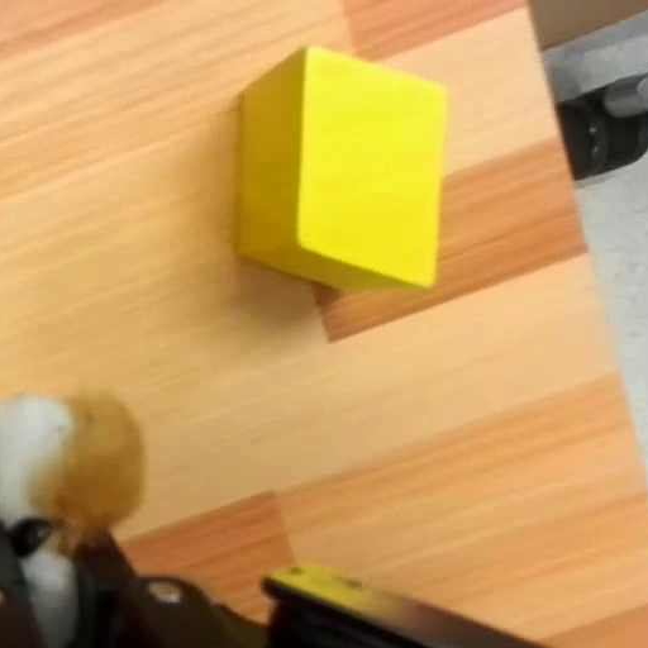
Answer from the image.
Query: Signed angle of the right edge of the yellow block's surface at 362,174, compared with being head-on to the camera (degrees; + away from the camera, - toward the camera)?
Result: 24
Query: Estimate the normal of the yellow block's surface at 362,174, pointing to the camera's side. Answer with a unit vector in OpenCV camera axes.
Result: x=0.39, y=0.02, z=-0.92
